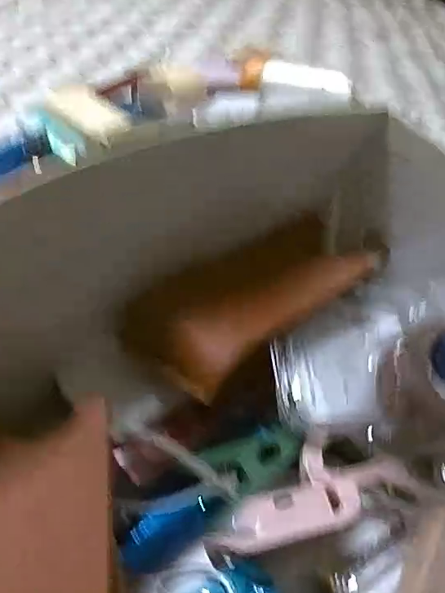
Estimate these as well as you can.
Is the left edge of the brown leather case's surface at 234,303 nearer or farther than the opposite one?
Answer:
Nearer.
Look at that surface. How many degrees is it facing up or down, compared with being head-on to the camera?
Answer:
Up by 43°.
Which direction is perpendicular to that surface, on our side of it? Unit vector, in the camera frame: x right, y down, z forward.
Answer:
(0.17, -0.68, -0.71)
